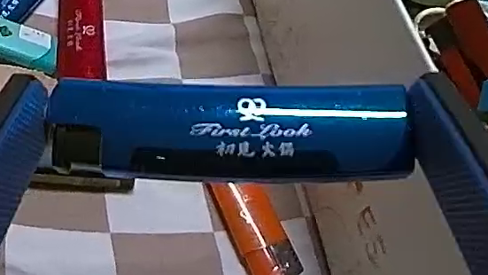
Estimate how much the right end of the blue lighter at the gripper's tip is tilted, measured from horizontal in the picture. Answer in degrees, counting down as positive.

2

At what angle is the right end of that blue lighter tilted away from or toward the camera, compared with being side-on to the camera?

4° toward

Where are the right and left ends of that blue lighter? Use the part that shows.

(414, 133) and (47, 122)

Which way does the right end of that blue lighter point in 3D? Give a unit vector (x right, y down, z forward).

[1.00, 0.03, -0.03]

